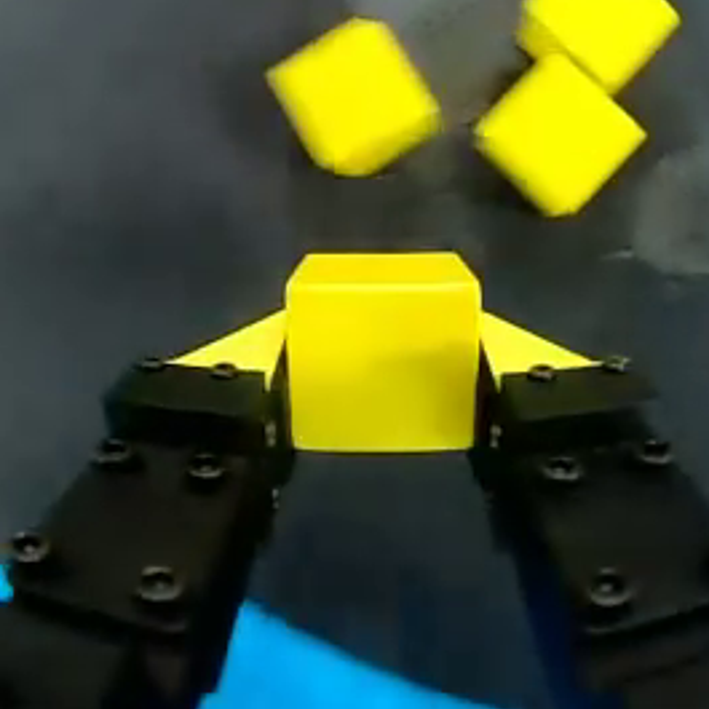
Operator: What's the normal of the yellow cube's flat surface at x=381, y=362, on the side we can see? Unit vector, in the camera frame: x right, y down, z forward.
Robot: (-0.09, 0.29, -0.95)
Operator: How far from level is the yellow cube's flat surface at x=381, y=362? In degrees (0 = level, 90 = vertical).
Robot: 8°
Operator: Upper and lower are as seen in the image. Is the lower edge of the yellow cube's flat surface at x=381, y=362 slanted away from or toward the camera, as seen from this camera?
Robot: away
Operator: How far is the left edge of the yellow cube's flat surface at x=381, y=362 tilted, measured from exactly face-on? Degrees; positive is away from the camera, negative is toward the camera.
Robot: 3
